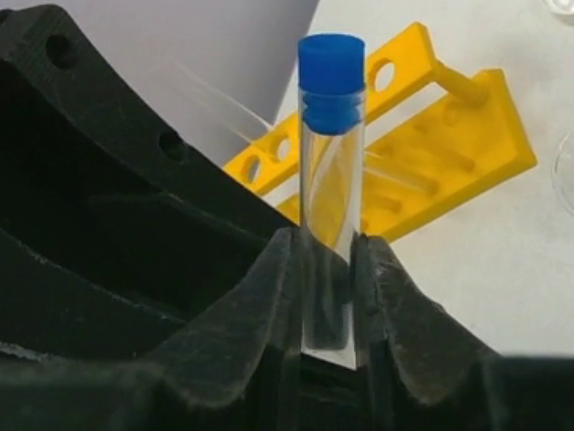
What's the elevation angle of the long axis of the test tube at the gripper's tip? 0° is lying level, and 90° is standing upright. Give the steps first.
Ends: upper (336, 34); lower (326, 349)
Axis, lower to upper (right, down, forward): (0.00, -0.91, -0.41)
Up: (-0.75, -0.21, -0.63)
Result: 27 degrees.

